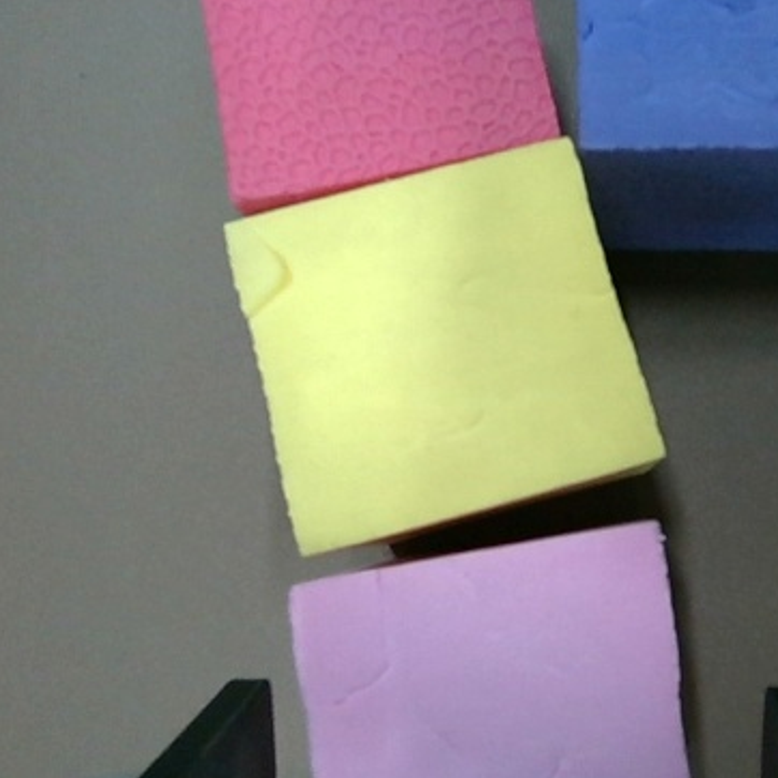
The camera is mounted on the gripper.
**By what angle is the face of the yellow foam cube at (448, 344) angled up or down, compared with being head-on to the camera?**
12 deg up

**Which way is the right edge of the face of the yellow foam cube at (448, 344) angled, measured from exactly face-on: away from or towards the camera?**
Towards

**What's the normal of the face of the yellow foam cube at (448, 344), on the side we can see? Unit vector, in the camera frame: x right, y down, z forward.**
[-0.23, -0.15, -0.96]

